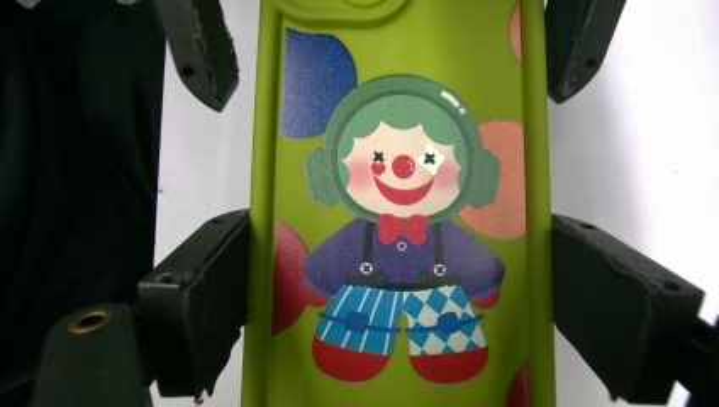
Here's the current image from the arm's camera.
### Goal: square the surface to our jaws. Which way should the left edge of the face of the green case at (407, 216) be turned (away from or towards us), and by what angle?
0°

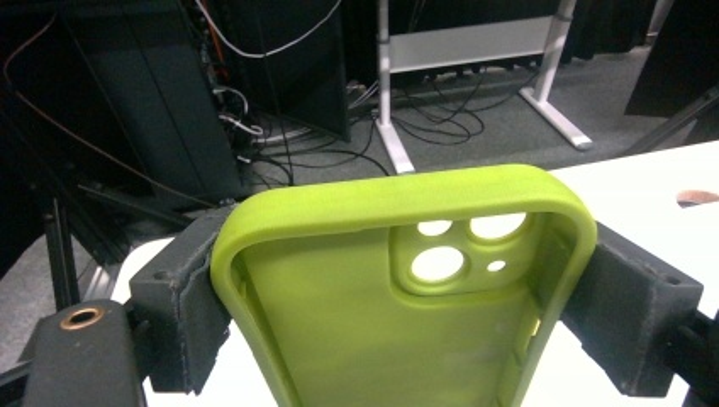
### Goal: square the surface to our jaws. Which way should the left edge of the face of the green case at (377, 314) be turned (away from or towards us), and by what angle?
turn it 5° away from us

